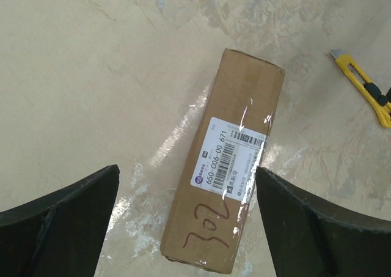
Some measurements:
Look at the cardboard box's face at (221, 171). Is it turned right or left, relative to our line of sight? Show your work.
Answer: Normal (right, down, forward): (0.07, -0.11, -0.99)
Result: Right
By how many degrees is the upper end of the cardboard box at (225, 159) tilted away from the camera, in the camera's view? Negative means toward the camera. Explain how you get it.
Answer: Ends: upper (255, 56); lower (192, 268)
Axis, lower to upper (right, down, forward): (0.30, -0.94, 0.13)
Result: 6
